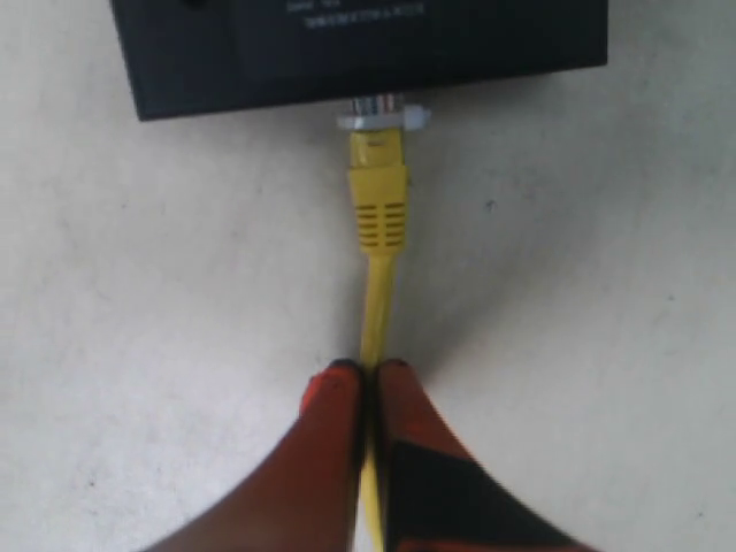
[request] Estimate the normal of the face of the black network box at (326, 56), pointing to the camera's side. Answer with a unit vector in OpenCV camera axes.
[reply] (0.01, 0.29, -0.96)
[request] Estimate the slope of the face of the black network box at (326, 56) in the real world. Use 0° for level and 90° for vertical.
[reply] 5 degrees
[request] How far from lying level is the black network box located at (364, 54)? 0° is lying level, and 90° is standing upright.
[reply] 1 degree
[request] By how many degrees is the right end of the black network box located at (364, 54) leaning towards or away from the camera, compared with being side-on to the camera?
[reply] away by 1 degree
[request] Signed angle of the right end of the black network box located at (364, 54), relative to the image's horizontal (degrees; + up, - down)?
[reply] 4
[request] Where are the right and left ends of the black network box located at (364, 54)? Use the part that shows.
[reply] (608, 34) and (125, 71)
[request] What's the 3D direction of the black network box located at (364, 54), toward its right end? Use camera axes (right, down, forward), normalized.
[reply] (1.00, -0.07, -0.01)
